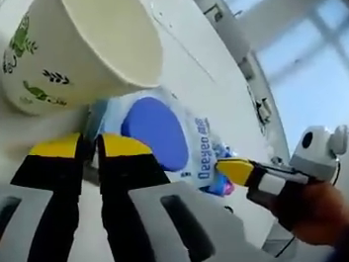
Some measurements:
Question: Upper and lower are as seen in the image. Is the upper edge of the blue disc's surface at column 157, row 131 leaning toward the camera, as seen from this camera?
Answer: No.

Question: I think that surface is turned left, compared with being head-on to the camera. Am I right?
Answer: No.

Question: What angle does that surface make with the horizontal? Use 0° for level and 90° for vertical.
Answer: 3°.

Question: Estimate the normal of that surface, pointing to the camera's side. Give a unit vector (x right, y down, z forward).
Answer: (0.86, -0.24, -0.45)

